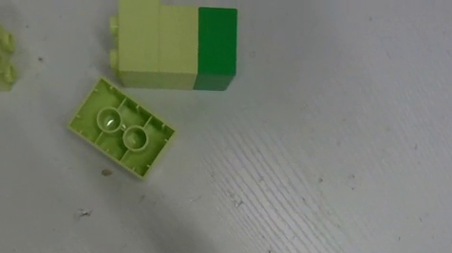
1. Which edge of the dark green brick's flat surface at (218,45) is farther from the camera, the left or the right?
The right edge.
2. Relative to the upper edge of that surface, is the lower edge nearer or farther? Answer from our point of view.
Nearer.
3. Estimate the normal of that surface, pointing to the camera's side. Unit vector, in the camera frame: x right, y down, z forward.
x=0.18, y=-0.14, z=-0.97
